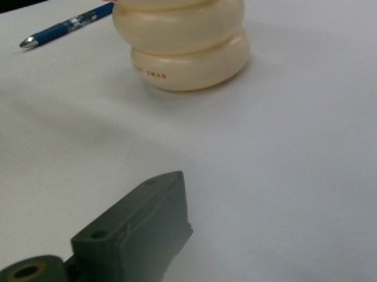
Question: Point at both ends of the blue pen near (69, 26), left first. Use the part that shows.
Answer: (19, 46) and (114, 7)

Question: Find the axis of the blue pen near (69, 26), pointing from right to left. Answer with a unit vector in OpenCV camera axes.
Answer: x=-0.58, y=0.62, z=-0.53

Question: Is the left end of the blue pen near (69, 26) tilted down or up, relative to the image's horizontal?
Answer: Down

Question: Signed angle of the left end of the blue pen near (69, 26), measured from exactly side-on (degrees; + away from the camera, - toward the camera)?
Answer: -30

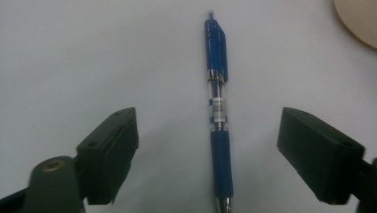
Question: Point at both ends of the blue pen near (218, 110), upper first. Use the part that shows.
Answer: (213, 11) and (223, 212)

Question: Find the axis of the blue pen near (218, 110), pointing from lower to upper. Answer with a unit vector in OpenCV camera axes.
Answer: x=0.00, y=-0.95, z=0.32

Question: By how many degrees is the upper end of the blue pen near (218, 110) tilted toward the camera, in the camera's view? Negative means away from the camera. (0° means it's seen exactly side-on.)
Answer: -22

